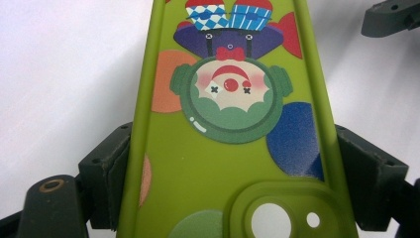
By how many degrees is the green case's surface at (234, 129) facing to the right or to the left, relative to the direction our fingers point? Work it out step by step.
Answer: Normal (right, down, forward): [0.02, -0.35, -0.94]
Fingers: [0.00, -0.30, 0.95]
Result: 1° right
